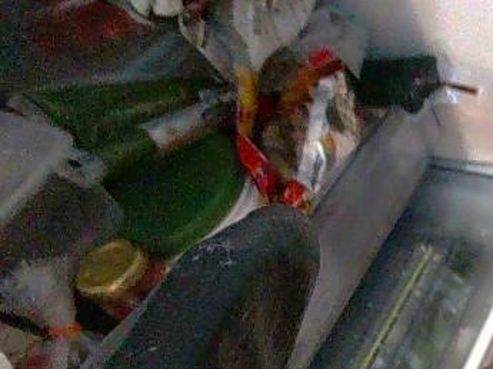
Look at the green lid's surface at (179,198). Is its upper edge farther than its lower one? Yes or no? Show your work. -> Normal (right, down, forward): (-0.09, -0.51, -0.85)
Result: Yes
